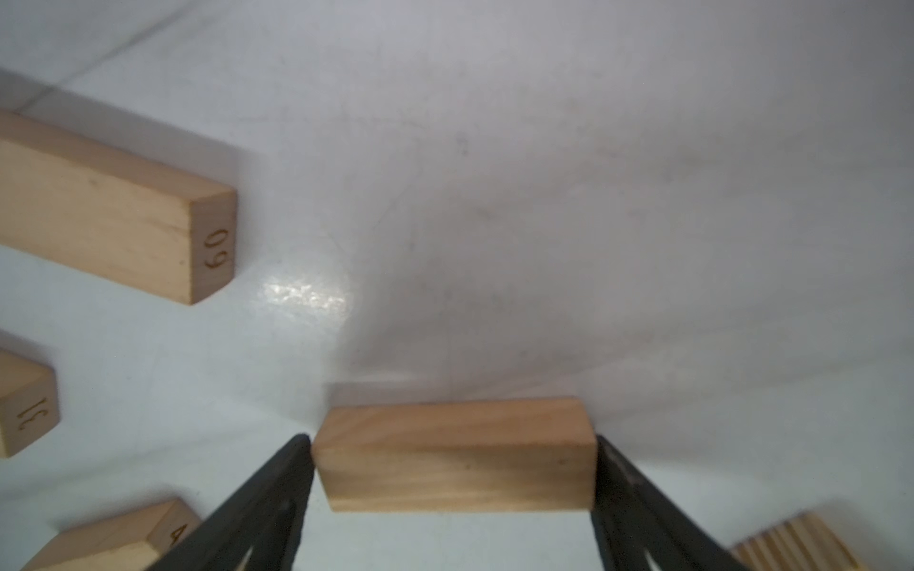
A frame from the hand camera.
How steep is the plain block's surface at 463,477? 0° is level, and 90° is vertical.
4°.
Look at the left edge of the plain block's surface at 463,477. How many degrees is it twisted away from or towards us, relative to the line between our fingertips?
5° away from us.
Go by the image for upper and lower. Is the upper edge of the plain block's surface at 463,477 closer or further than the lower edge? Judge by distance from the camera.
Closer.
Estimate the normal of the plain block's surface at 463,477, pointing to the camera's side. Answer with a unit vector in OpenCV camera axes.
(-0.04, 0.35, -0.94)
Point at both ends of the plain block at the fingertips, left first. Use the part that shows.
310,462 and 598,456
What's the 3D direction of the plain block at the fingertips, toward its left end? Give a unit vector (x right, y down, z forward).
(-0.99, 0.08, 0.09)
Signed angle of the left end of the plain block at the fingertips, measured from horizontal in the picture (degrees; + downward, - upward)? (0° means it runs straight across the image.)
1
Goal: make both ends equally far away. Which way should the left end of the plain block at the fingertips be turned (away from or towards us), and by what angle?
Turn it 8° towards us.
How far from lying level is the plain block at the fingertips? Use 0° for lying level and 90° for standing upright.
1°.
